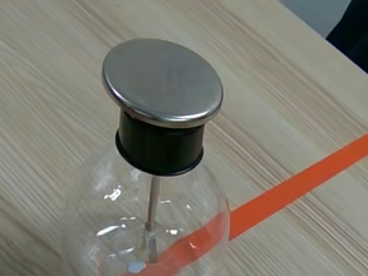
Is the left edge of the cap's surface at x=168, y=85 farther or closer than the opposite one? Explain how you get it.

Normal (right, down, forward): (0.15, -0.70, -0.70)
Result: Closer.

